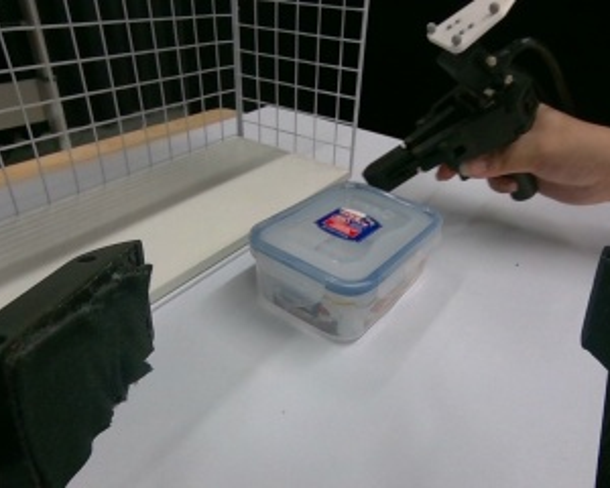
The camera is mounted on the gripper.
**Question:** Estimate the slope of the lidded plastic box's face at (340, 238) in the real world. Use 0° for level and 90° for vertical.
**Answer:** 0 deg.

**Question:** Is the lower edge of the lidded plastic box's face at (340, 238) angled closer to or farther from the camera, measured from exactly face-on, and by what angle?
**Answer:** Closer by 57 deg.

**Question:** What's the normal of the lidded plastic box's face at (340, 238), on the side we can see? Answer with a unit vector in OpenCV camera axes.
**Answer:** x=0.06, y=-0.83, z=-0.56

